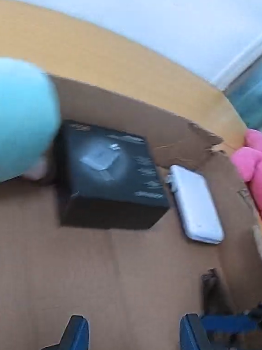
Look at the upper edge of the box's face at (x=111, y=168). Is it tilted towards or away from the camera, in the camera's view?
Away
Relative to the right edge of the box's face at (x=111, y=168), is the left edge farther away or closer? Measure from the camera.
Closer
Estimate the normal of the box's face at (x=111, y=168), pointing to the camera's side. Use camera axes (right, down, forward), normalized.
[0.49, -0.61, -0.62]
